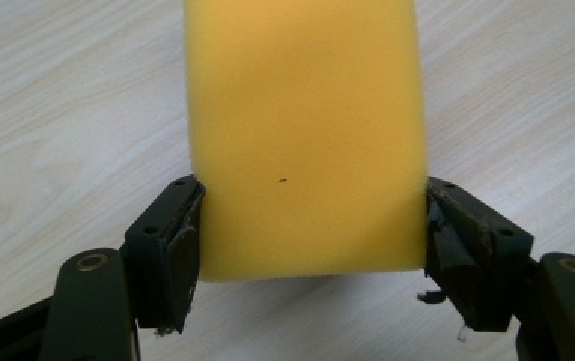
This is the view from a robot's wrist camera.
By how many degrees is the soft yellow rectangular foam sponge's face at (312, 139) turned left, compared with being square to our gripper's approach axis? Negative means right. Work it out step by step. Normal (right, down, forward): x=-0.02, y=-0.02, z=-1.00
Fingers: x=-0.02, y=-0.30, z=0.95
Result: 2
